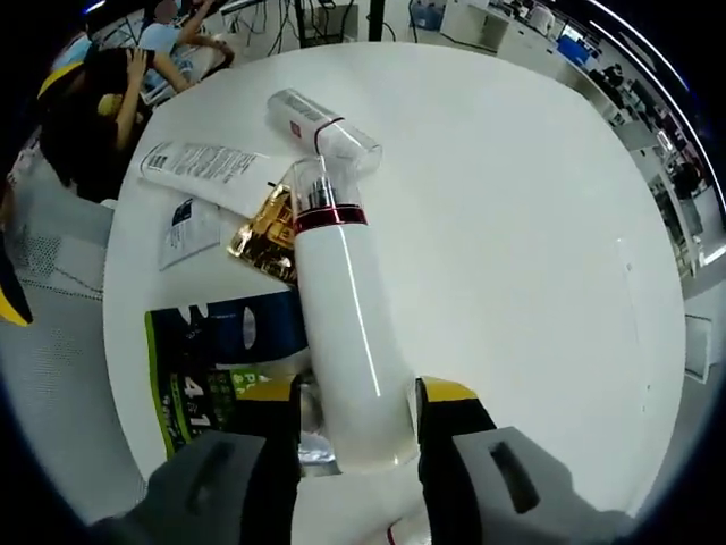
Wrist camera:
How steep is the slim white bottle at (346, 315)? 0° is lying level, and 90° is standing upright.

1 degree

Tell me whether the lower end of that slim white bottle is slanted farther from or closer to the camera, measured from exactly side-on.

closer to the camera

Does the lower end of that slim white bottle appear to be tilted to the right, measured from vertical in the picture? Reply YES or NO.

YES

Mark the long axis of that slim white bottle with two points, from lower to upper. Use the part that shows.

(380, 470) and (319, 156)

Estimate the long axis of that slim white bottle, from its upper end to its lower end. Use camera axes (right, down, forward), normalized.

(0.20, 0.93, -0.30)

